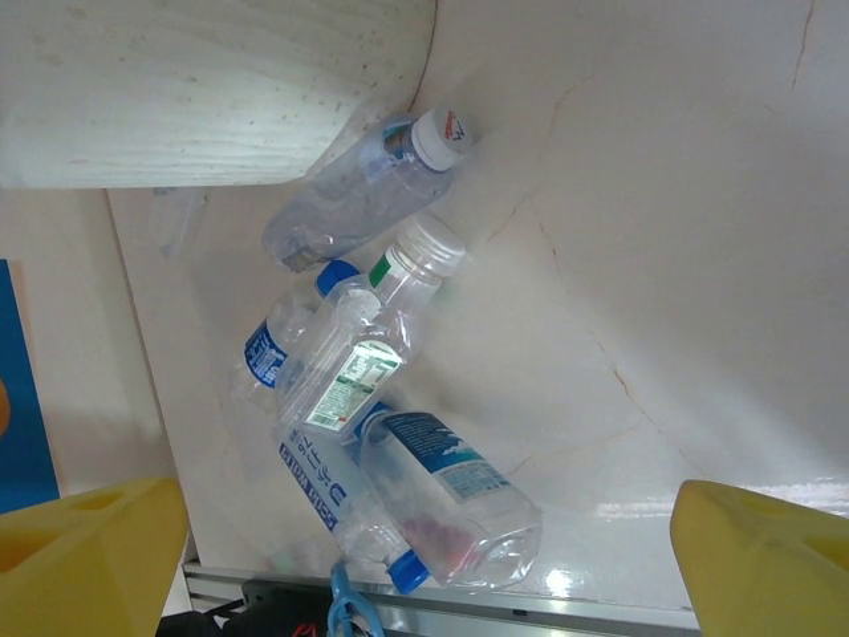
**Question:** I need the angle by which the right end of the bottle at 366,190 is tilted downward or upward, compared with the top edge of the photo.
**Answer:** 36 degrees upward.

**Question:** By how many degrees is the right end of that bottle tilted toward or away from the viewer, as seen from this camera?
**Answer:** 41 degrees toward the viewer.

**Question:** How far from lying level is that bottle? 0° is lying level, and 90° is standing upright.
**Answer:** 3 degrees.

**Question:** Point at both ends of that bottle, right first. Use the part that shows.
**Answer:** 461,121 and 273,259

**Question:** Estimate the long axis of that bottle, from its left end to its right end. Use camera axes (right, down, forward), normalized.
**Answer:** (0.70, -0.30, -0.65)

